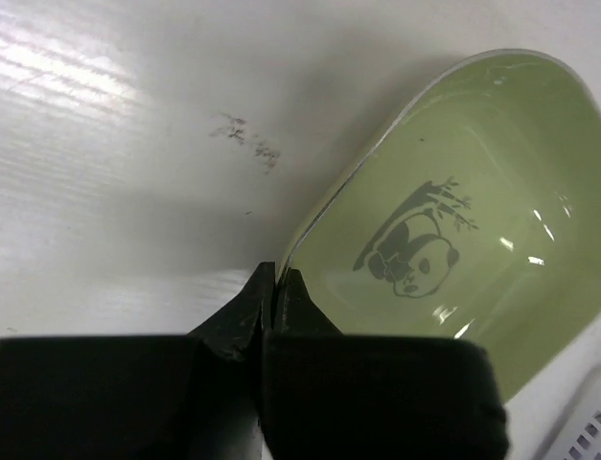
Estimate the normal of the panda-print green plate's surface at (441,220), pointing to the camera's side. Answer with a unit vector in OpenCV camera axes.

(0.26, 0.33, -0.91)

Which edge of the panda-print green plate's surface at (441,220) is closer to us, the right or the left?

the left edge

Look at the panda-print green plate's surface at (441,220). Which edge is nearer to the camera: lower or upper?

the upper edge

